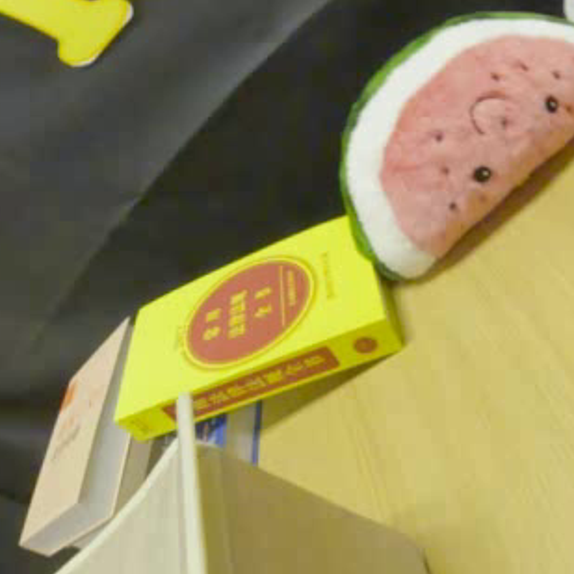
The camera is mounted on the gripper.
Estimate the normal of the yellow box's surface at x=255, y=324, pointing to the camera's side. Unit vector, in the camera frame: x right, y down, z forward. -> x=-0.46, y=-0.66, z=-0.59
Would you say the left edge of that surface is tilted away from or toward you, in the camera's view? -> Away
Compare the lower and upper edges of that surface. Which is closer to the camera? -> Lower
